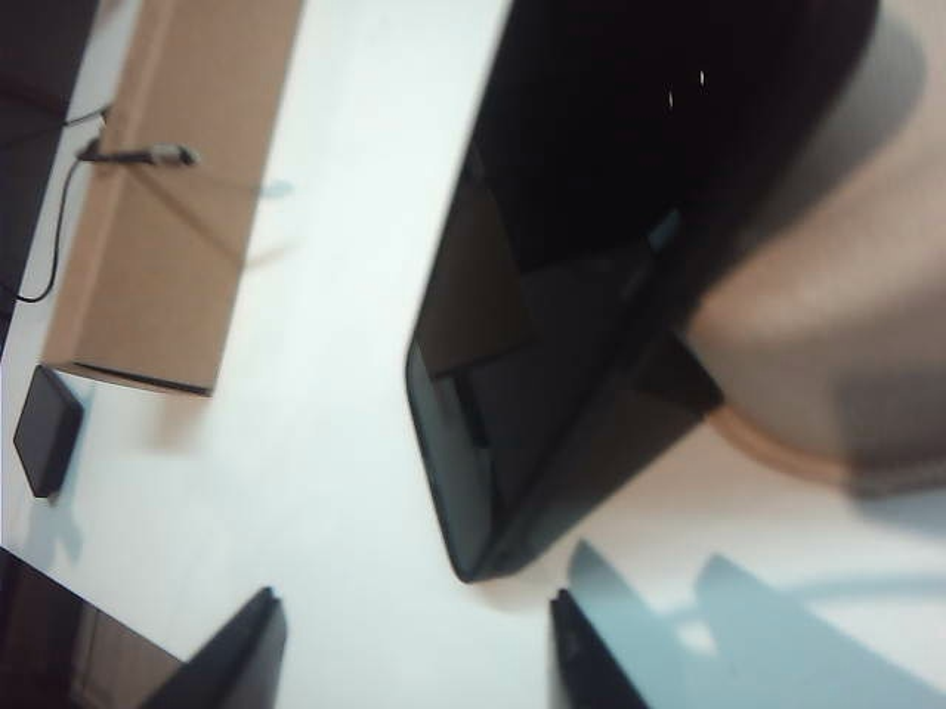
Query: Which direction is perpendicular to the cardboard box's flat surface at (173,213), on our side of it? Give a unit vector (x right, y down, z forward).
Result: (0.68, -0.02, -0.73)
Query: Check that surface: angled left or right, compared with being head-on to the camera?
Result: Right
